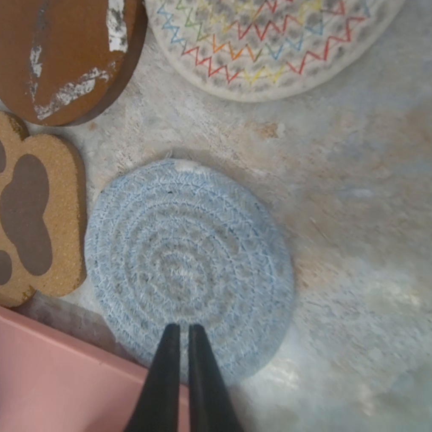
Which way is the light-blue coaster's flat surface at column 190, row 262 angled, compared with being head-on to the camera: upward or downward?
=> Downward
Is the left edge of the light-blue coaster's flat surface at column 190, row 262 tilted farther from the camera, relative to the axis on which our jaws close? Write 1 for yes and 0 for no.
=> 1
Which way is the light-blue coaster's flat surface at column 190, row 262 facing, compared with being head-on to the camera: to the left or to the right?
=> To the left
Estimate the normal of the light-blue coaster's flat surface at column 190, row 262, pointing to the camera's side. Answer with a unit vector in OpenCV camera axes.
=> [-0.35, 0.20, -0.91]
